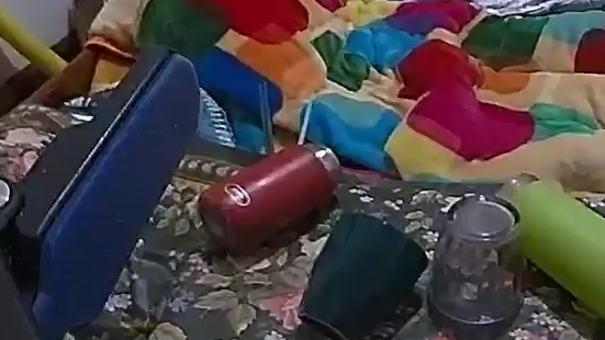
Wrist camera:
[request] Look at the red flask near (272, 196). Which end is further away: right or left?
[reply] right
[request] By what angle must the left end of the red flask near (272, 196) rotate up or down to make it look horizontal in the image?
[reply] turn it up by 30 deg
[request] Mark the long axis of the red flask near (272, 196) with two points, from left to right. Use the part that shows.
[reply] (206, 233) and (337, 157)
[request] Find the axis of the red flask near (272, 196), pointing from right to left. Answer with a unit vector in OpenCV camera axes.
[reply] (-0.74, 0.46, -0.49)
